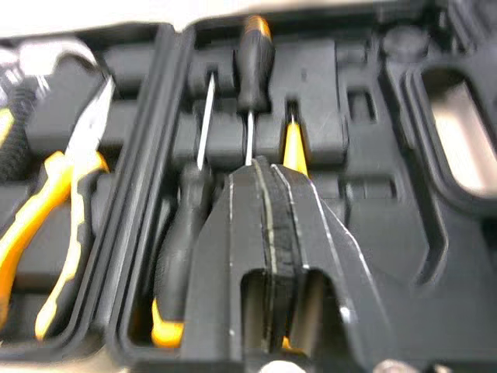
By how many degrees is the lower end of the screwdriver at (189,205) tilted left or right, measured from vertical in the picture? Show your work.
Ends: lower (158,346); upper (217,75)
Result: Left by 12 degrees
